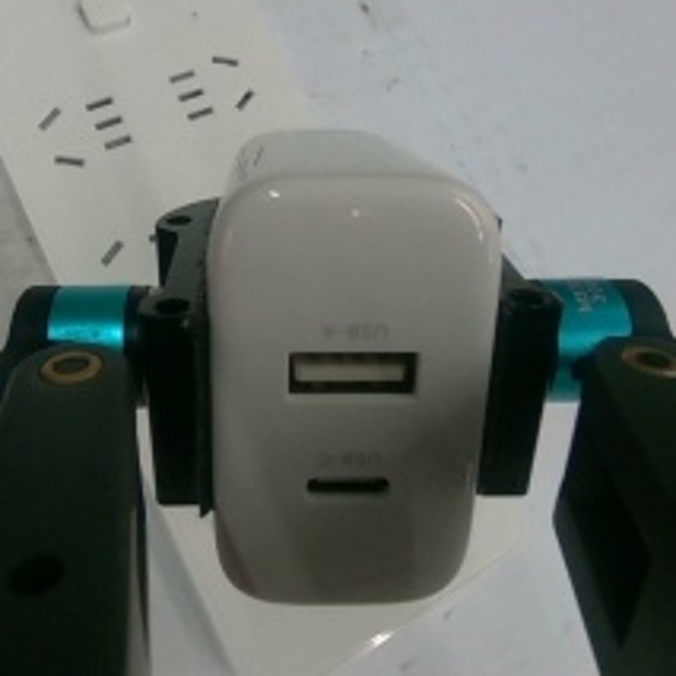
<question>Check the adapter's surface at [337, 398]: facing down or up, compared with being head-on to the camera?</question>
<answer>Down.</answer>
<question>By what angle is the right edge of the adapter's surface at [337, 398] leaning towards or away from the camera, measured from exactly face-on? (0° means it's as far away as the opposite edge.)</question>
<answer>5 degrees away.</answer>
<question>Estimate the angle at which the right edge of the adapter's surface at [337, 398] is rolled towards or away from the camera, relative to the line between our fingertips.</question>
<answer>1 degree towards.</answer>
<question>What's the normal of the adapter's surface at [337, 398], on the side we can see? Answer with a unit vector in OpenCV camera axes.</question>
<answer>x=0.09, y=0.34, z=-0.94</answer>
